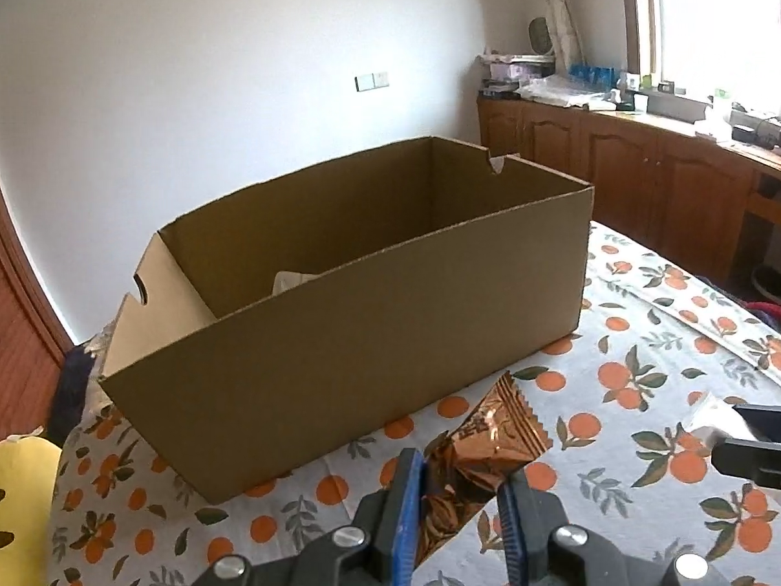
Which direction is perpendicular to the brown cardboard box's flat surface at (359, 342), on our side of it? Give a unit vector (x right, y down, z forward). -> (0.39, 0.48, -0.78)
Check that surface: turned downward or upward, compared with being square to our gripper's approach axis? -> Down
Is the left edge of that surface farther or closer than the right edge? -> Closer
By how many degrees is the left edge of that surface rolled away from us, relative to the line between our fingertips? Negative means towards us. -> -31
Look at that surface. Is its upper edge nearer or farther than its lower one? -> Nearer
